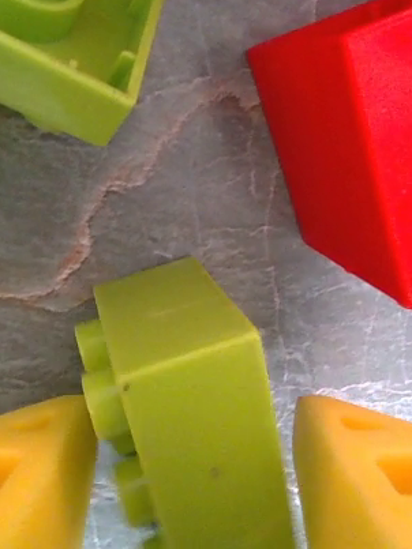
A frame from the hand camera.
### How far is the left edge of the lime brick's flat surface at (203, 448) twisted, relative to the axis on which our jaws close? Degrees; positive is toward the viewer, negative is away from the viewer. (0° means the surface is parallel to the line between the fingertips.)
14

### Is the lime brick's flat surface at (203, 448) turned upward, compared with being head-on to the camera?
No.

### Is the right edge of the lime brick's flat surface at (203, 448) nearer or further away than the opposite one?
Further away.

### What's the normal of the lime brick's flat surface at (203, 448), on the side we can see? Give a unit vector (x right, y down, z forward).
(0.26, 0.30, -0.92)

